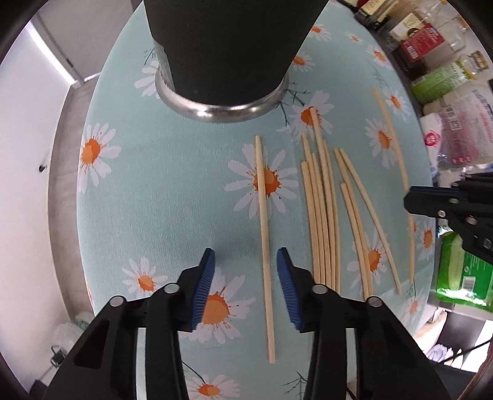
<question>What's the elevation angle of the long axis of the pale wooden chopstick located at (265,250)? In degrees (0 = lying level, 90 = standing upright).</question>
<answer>0 degrees</answer>
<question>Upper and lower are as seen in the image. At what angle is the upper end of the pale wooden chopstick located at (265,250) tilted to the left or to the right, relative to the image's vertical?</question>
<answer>Left by 4 degrees</answer>
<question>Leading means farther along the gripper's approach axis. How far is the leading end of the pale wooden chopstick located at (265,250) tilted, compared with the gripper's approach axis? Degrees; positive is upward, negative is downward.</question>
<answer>72</answer>
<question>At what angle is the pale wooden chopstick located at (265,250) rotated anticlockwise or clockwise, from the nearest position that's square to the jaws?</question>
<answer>Anticlockwise by 5 degrees</answer>
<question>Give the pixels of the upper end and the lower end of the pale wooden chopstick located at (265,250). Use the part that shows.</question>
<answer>(256,135) and (271,363)</answer>
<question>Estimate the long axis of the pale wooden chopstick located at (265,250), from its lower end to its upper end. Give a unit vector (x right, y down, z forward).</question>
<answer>(-0.07, -0.99, 0.07)</answer>
